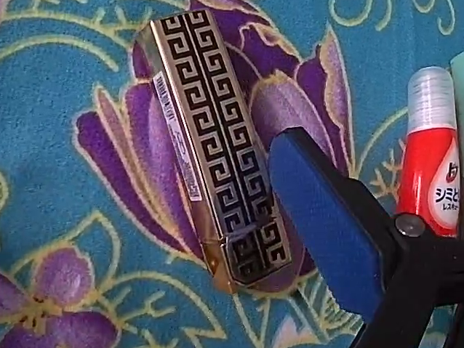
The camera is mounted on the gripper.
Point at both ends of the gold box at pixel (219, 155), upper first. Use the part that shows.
(172, 12) and (258, 298)

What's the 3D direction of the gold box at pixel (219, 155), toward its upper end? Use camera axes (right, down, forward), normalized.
(-0.30, -0.95, -0.11)

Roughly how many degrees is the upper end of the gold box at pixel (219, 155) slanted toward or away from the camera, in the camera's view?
4 degrees toward the camera

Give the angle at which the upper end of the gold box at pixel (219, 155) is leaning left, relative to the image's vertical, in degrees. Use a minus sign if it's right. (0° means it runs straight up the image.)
17

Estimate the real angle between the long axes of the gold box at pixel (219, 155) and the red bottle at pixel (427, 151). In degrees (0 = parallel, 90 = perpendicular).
37 degrees

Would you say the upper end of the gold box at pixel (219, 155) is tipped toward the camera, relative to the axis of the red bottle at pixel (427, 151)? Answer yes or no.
yes

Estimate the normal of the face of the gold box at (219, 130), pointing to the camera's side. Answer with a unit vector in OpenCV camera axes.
(0.40, -0.04, -0.92)

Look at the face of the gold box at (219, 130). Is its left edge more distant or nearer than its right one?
nearer

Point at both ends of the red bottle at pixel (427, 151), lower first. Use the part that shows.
(412, 235) and (434, 66)

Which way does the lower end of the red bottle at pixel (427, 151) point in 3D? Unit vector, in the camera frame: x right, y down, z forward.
(-0.27, 0.94, -0.18)

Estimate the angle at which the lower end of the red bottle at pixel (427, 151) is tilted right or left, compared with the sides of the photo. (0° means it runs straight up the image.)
7 degrees left

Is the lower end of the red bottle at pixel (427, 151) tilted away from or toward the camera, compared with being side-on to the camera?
toward the camera

